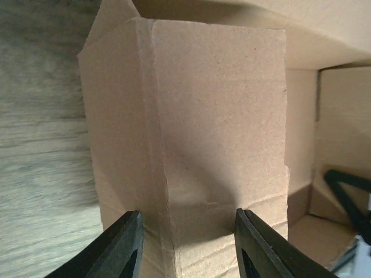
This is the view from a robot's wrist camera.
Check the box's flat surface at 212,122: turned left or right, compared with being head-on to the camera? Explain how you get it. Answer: Normal (right, down, forward): x=0.51, y=0.13, z=-0.85
Result: Right
